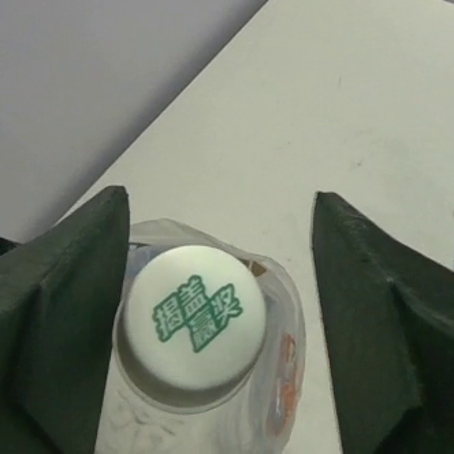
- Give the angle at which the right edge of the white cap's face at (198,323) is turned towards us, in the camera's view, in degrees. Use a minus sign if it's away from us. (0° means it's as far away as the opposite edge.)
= -5
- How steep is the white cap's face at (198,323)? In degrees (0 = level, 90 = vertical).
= 28 degrees.
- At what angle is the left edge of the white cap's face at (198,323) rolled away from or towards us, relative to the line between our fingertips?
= 8 degrees towards us.
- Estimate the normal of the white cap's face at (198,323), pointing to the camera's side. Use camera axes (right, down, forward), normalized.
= (0.14, -0.20, -0.97)
